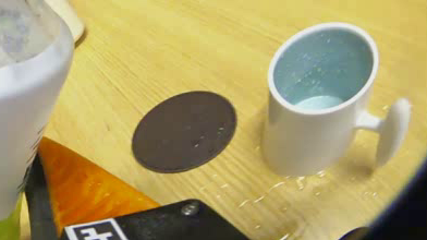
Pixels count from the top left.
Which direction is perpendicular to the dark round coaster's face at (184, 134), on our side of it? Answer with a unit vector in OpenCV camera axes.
(-0.16, -0.53, -0.84)
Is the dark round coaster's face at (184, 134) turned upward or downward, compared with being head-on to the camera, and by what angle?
31 degrees up
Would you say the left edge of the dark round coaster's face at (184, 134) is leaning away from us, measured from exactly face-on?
yes
